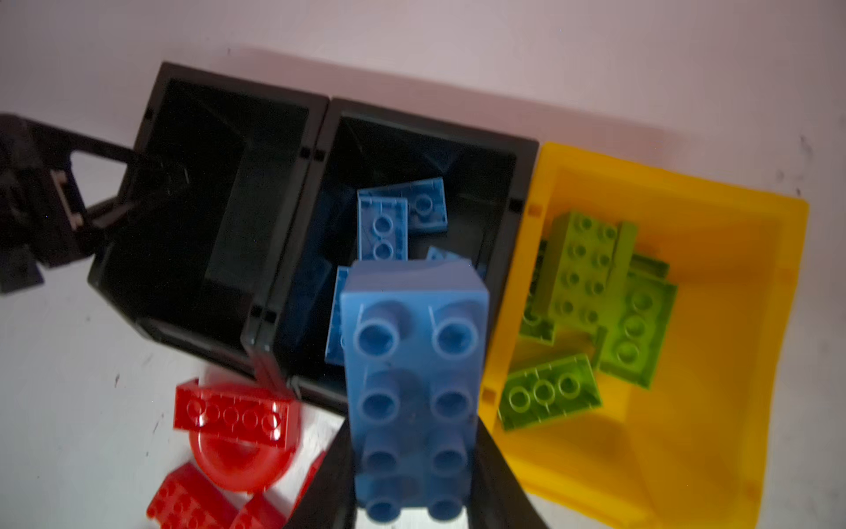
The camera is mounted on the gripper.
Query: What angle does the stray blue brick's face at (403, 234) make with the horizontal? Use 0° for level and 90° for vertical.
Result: 5°.
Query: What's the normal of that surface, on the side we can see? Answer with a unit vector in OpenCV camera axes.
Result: x=-0.06, y=-0.03, z=-1.00
